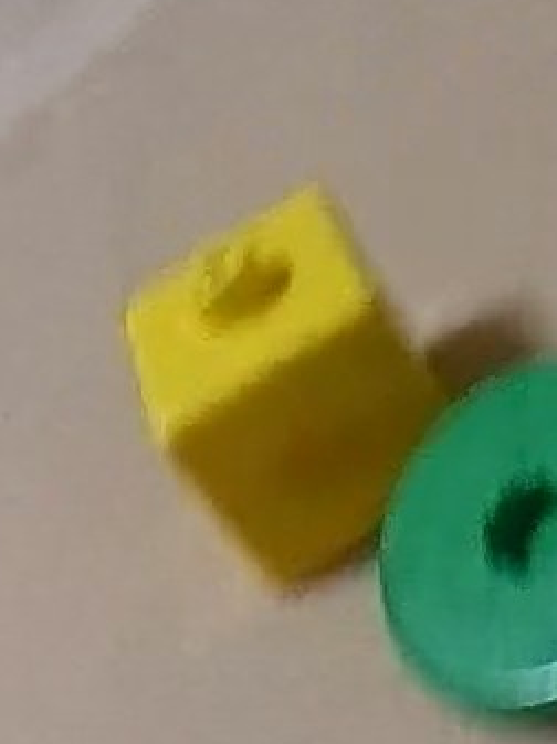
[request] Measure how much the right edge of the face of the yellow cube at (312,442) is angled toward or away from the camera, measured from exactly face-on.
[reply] 11 degrees away from the camera
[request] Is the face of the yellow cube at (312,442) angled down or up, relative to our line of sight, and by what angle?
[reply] 33 degrees down
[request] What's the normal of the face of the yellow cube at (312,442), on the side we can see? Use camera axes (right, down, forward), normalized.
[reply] x=0.14, y=0.50, z=-0.85
